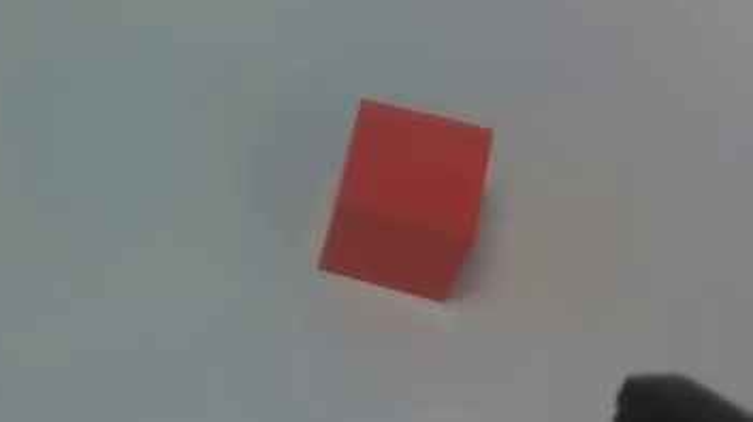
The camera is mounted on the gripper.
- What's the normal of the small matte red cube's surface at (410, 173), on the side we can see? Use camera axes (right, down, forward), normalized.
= x=0.22, y=-0.55, z=-0.81
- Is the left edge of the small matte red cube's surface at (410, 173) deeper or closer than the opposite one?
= closer
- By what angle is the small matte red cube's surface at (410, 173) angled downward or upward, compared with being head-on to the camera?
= up by 36 degrees
